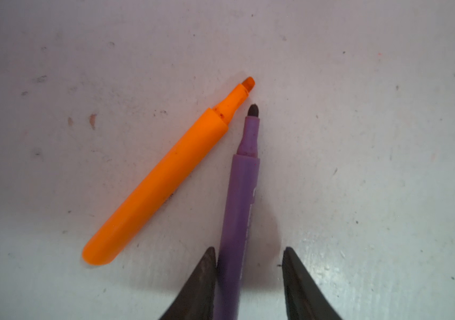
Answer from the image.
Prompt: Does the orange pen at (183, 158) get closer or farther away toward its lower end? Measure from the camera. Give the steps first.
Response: Ends: lower (90, 264); upper (252, 78)
Axis, upper to lower (right, down, forward): [-0.68, 0.73, 0.09]
Result: Farther away.

